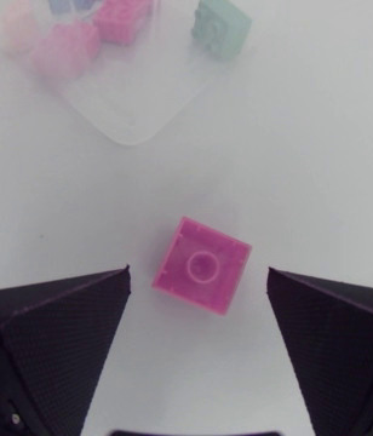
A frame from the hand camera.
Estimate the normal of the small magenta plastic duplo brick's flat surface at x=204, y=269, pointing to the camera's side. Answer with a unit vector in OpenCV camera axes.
[-0.01, -0.26, -0.97]

